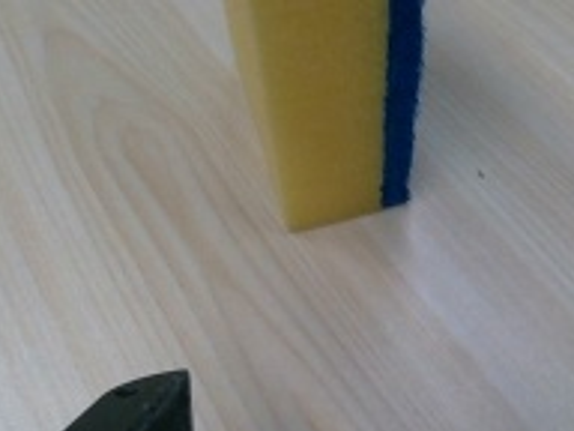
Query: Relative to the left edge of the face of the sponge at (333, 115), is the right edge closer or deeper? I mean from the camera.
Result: deeper
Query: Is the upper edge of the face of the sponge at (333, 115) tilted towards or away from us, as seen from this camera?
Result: towards us
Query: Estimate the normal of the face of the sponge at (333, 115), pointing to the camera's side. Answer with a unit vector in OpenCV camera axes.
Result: x=0.21, y=0.76, z=-0.62
